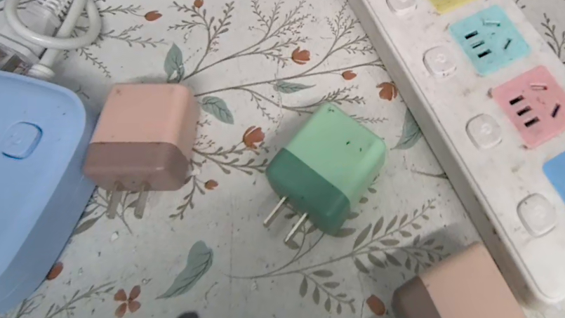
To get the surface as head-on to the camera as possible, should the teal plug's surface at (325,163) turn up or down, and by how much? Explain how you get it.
Normal (right, down, forward): x=-0.13, y=-0.39, z=-0.91
Result: Turn it 22 deg down
